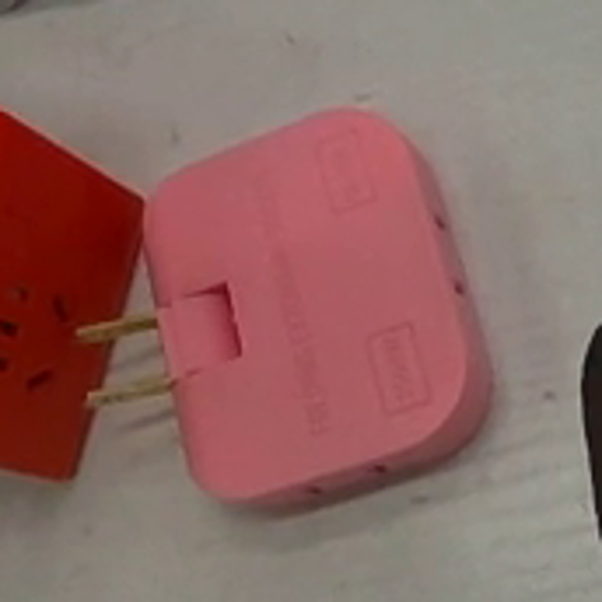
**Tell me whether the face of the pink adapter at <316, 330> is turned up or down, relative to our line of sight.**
Up

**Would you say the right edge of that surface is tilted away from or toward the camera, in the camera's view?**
Toward the camera

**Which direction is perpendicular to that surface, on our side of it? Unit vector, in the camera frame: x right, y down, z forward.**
[-0.38, -0.22, -0.90]

